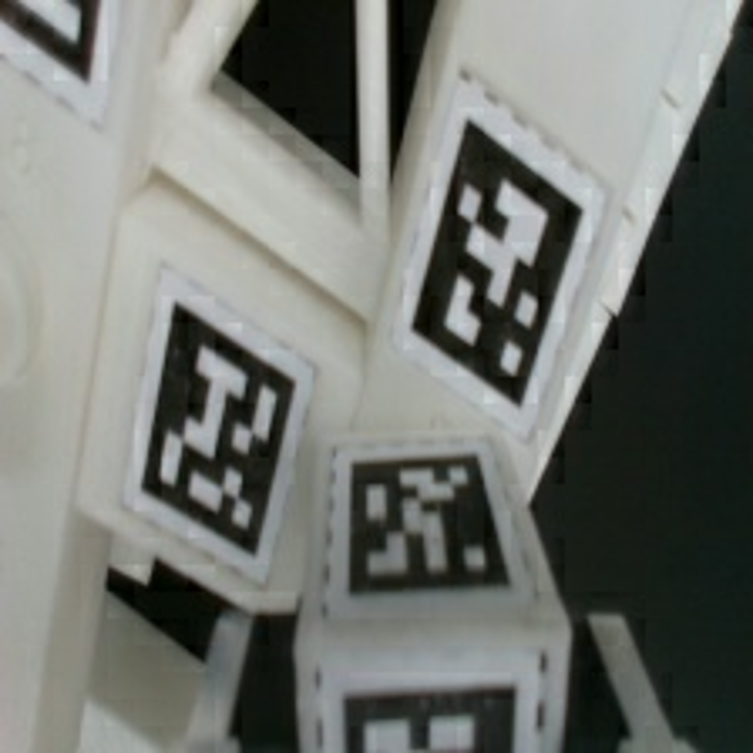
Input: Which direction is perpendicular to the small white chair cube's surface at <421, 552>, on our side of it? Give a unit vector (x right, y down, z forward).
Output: x=-0.02, y=-0.90, z=-0.44
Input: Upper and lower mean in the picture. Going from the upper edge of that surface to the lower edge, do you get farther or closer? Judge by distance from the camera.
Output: closer
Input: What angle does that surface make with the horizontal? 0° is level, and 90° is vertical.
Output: 86°
